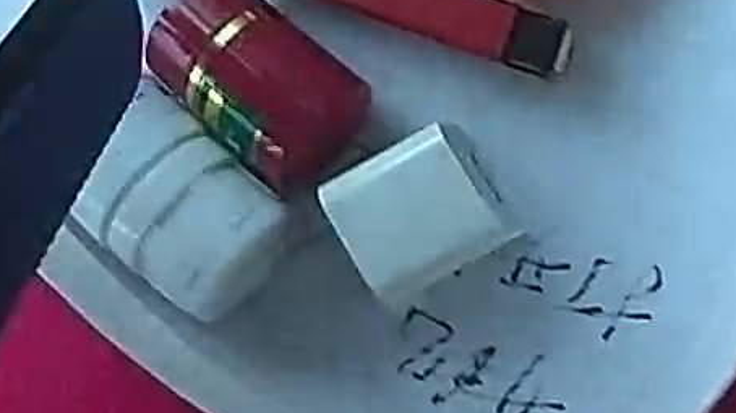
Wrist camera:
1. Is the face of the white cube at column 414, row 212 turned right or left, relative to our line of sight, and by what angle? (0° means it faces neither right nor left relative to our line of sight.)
left by 14 deg
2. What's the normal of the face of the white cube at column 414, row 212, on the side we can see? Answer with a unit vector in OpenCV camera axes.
(-0.28, 0.03, -0.96)
